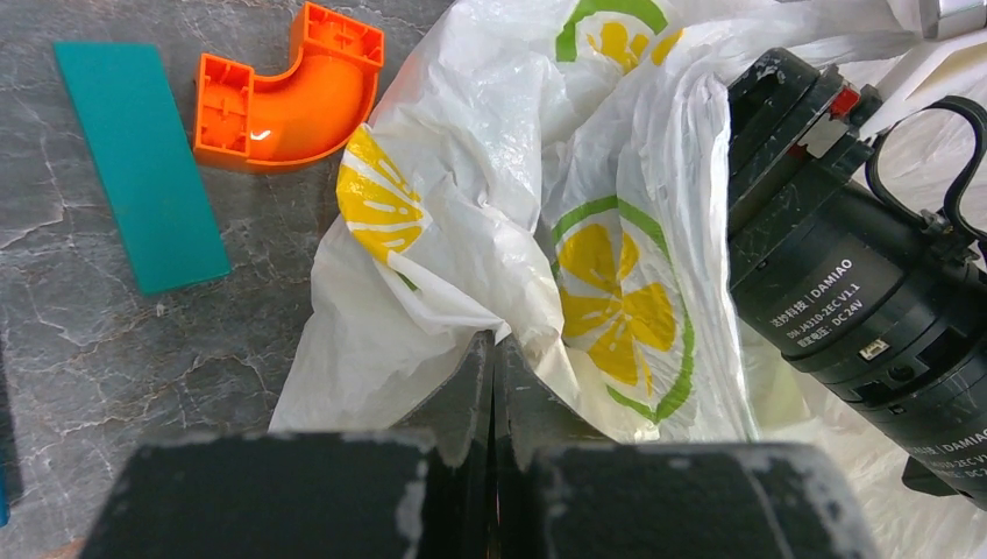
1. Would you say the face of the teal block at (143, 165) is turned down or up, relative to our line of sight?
up
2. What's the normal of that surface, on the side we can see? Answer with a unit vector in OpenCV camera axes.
x=0.58, y=-0.10, z=-0.80
